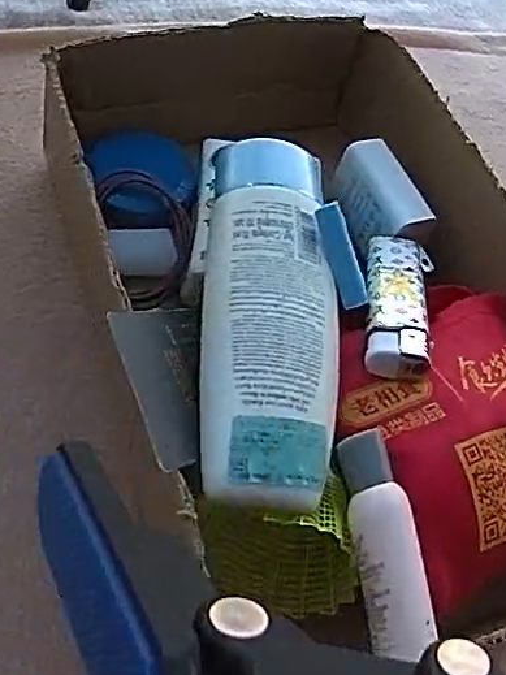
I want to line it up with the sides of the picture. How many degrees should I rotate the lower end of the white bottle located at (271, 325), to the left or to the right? Turn it to the left by 1 degree.
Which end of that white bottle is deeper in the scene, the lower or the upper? The upper end.
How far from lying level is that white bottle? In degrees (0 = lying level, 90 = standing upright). 2 degrees.
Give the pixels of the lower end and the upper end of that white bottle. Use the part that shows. (266, 513) and (260, 138)
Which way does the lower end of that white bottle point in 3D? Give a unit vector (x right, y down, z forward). (0.01, 0.83, -0.56)
